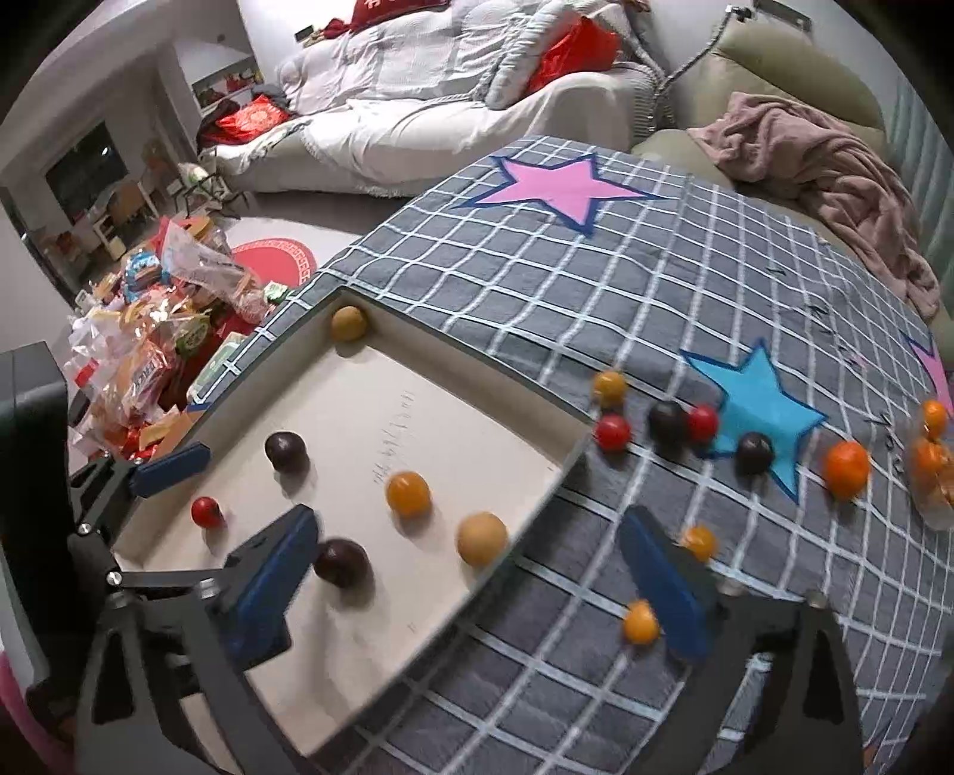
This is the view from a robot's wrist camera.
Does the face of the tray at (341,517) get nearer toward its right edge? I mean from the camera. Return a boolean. true
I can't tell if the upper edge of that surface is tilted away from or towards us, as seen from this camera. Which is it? away from us
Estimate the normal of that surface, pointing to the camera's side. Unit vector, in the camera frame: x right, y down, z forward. x=-0.11, y=-0.56, z=-0.82
